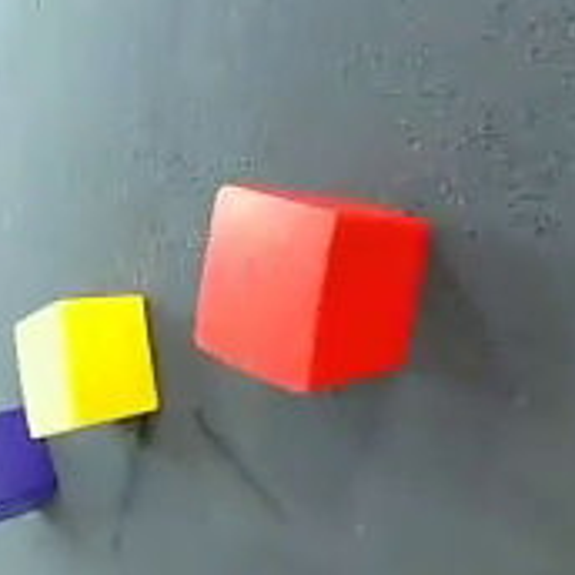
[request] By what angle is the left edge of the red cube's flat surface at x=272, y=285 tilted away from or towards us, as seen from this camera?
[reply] Away from us by 44 deg
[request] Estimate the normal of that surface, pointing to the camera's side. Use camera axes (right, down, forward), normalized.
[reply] x=-0.68, y=0.01, z=-0.74
